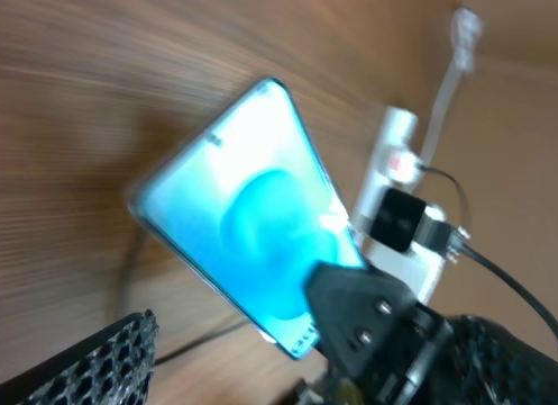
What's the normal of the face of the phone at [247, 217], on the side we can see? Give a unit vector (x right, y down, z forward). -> (0.59, 0.31, -0.75)
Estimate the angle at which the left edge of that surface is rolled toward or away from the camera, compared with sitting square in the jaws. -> 41° toward
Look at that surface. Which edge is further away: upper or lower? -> lower
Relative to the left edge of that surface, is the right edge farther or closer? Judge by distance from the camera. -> farther
